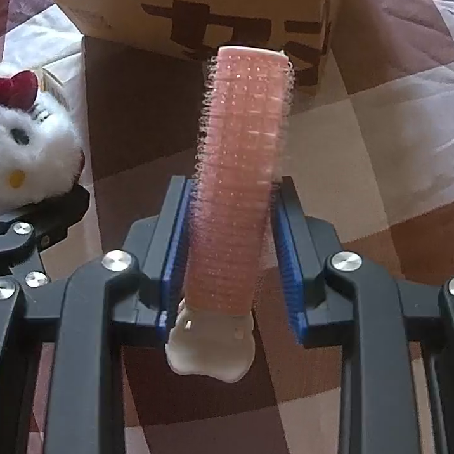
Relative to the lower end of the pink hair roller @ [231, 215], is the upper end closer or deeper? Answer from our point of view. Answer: Closer
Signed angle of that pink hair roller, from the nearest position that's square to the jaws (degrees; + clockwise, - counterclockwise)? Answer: 9
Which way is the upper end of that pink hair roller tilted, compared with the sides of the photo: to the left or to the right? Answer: To the right
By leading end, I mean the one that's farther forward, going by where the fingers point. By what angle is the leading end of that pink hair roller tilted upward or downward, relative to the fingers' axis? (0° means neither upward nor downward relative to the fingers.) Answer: 69° upward
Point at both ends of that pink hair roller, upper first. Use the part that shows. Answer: [257, 48] and [203, 379]
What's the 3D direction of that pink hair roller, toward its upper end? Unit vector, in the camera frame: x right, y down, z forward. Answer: x=0.15, y=-0.95, z=-0.26
